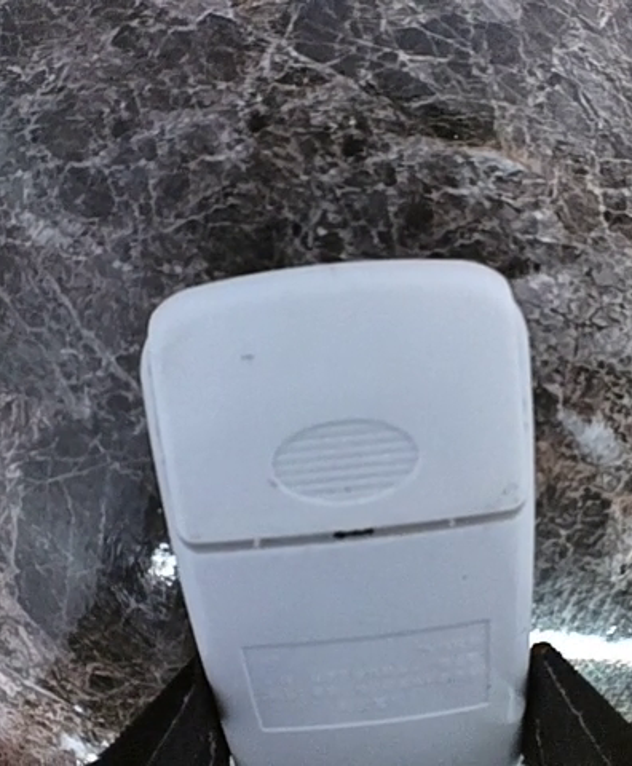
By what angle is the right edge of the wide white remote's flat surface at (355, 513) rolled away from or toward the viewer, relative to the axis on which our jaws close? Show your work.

Normal (right, down, forward): x=-0.03, y=0.15, z=-0.99
Line between the fingertips: x=0.99, y=-0.02, z=-0.10
Result: away by 4 deg

